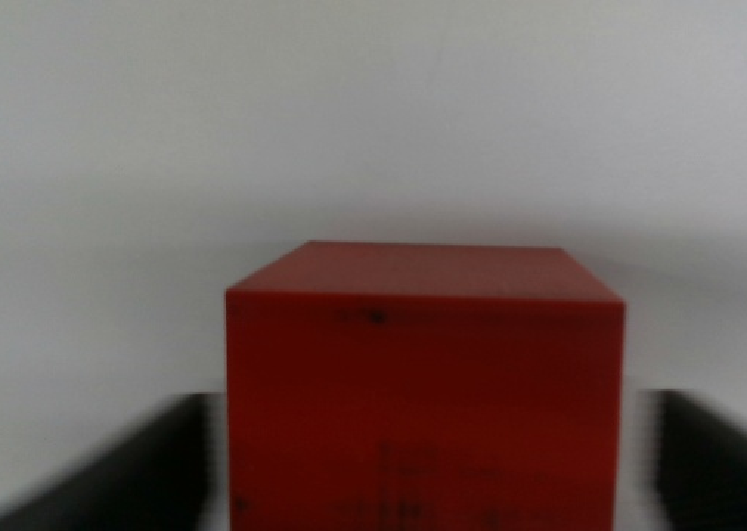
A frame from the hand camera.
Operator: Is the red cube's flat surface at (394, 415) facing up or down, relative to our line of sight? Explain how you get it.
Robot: Normal (right, down, forward): [-0.04, 0.15, -0.99]
Result: Down.
